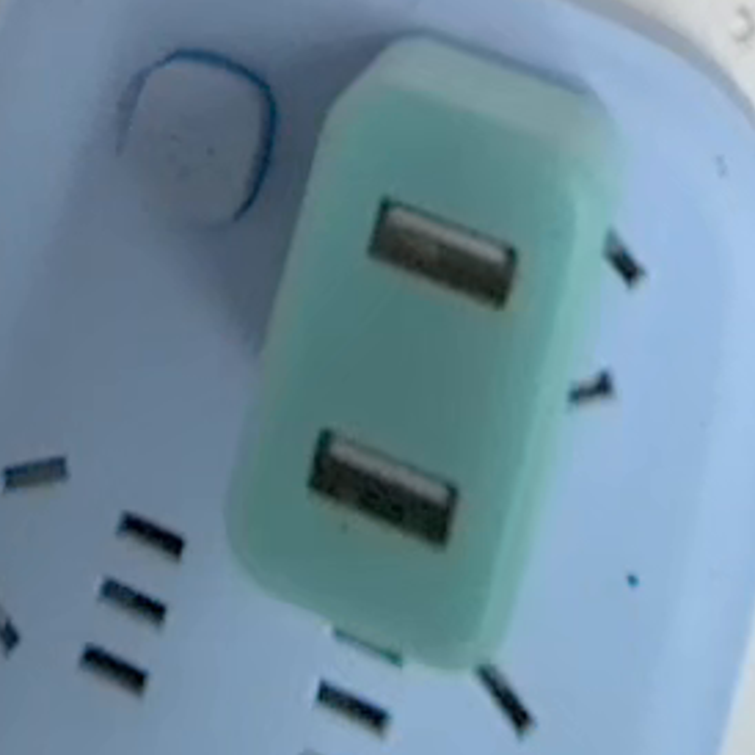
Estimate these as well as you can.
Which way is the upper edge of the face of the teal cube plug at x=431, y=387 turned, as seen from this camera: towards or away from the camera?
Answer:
towards
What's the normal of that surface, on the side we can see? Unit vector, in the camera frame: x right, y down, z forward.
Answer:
[-0.11, 0.22, -0.97]
